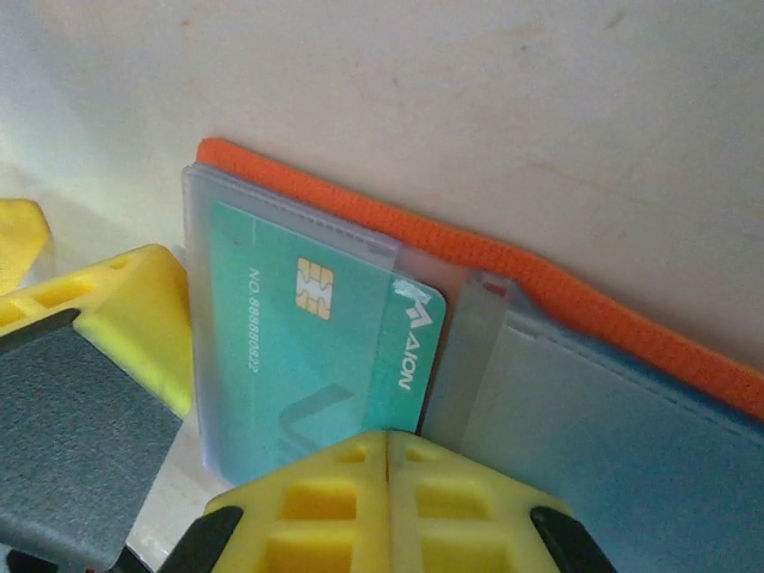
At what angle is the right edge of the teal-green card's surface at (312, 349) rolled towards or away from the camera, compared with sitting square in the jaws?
30 degrees towards the camera.
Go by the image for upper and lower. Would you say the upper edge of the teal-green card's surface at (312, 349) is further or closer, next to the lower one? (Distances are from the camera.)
Closer.
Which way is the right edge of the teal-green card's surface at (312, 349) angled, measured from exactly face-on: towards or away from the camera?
Towards the camera.
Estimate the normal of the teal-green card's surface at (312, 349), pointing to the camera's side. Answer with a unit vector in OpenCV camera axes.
[-0.50, 0.36, -0.79]
